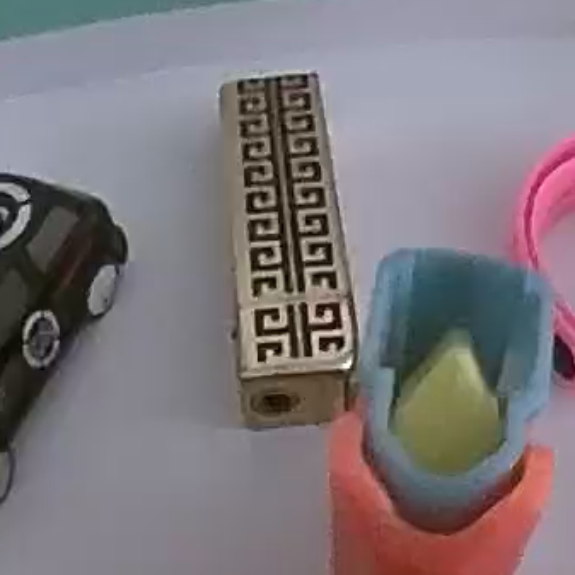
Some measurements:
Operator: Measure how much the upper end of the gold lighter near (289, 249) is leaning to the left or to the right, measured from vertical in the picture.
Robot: 4 deg to the left
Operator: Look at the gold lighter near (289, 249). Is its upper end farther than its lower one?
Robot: Yes
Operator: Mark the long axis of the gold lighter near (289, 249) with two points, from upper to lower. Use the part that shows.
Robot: (277, 73) and (300, 425)
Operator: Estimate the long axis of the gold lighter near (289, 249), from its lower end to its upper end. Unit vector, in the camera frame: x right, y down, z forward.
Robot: [-0.05, -0.77, 0.64]
